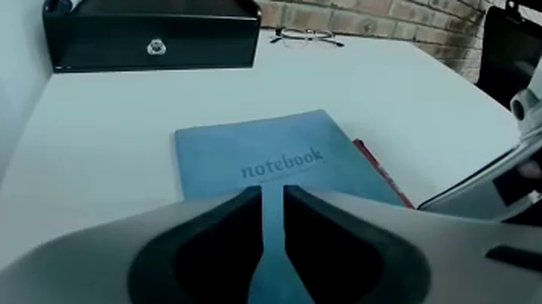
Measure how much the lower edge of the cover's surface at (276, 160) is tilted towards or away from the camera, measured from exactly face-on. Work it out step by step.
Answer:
Normal (right, down, forward): [0.19, -0.62, -0.76]
Result: Towards by 38°.
